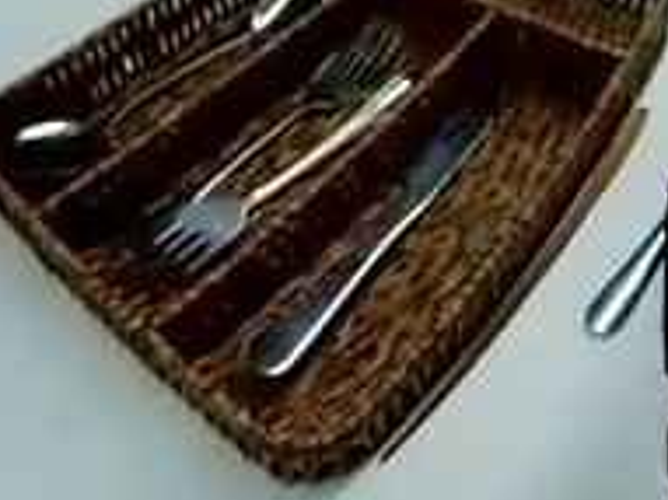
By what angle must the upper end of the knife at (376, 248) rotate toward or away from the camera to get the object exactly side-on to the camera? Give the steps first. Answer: Ends: upper (479, 112); lower (263, 376)
Axis, lower to upper (right, down, forward): [0.57, -0.68, 0.47]
Result: turn it toward the camera by 32°
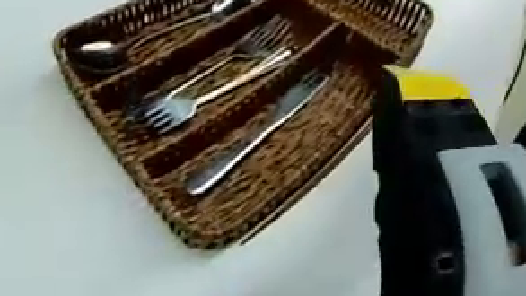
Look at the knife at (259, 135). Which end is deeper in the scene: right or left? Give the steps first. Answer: Ends: left (190, 192); right (322, 71)
Axis, right to left (right, down, forward): [-0.62, 0.62, -0.49]
Result: right
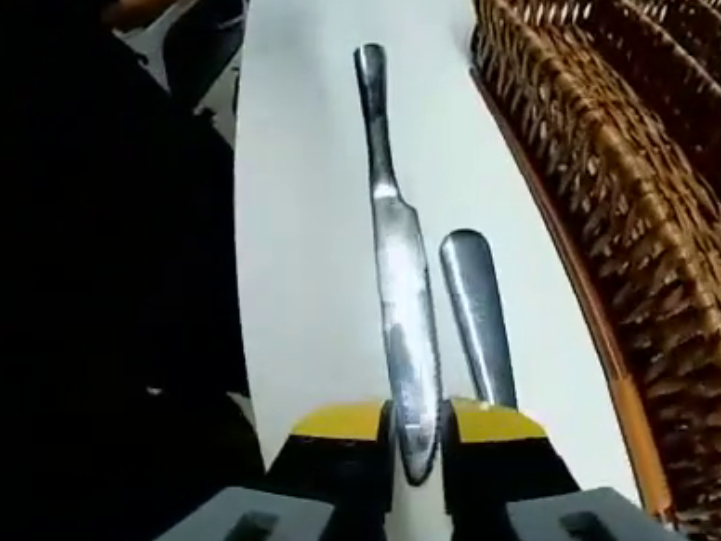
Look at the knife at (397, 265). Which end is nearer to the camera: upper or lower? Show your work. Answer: Ends: upper (365, 45); lower (433, 482)
Axis, lower to upper (right, down, forward): [-0.09, -0.89, 0.44]
Result: lower
